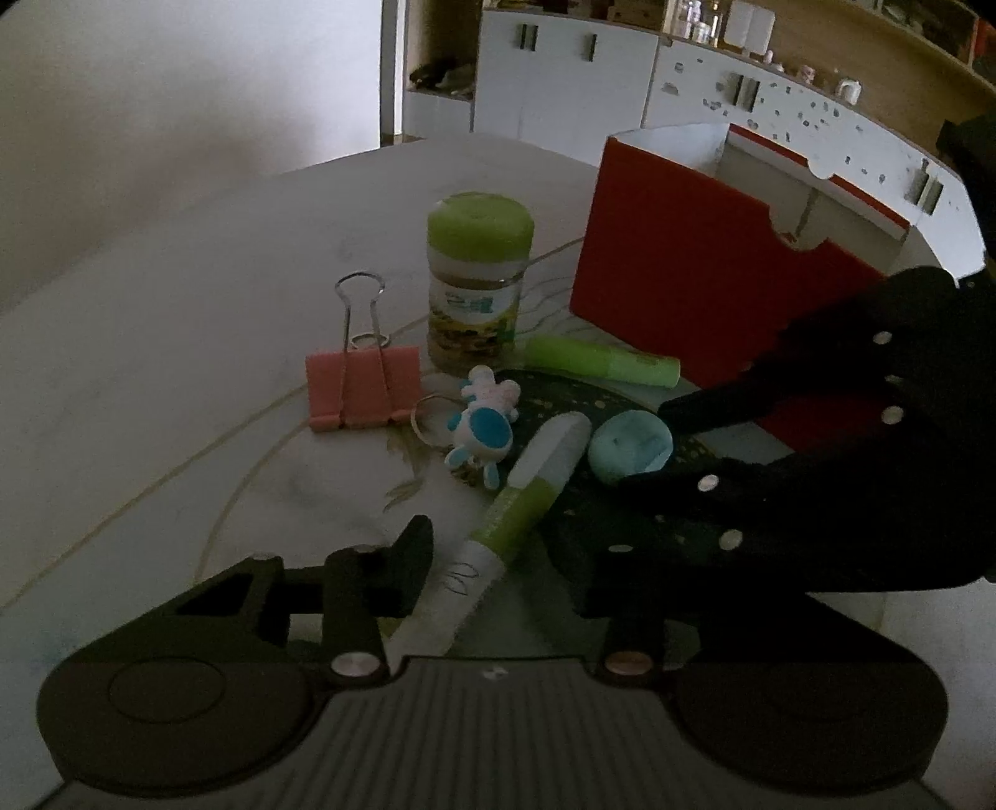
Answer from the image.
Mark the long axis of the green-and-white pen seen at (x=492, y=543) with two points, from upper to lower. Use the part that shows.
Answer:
(x=579, y=411) and (x=401, y=670)
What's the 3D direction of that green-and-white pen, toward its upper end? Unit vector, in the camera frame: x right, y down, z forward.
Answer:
(0.51, -0.63, 0.59)
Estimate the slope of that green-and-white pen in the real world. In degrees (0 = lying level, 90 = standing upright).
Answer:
3 degrees.
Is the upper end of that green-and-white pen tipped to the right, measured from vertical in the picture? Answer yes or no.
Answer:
Yes.
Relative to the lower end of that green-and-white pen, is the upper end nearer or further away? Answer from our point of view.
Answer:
Further away.
